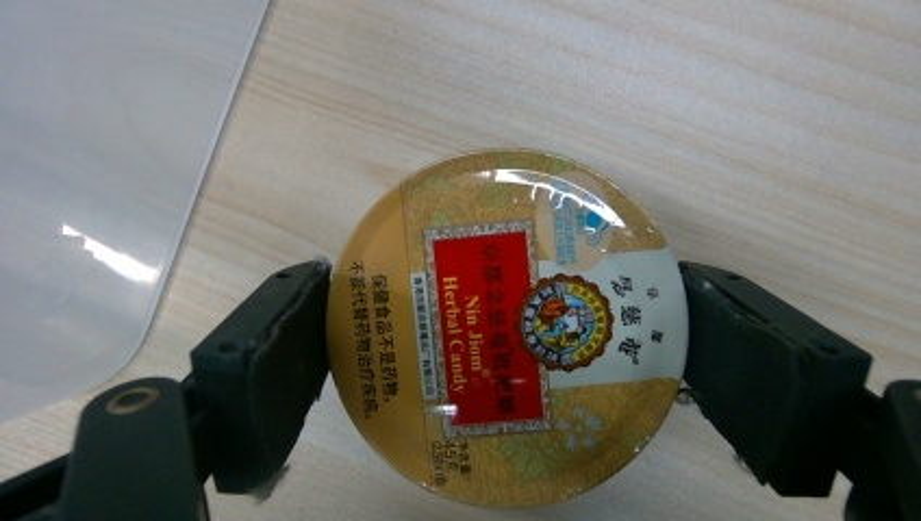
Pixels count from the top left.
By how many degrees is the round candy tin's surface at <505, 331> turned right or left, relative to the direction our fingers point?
Left by 3°
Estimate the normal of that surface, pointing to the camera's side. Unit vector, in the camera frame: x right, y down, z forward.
(-0.04, 0.02, -1.00)
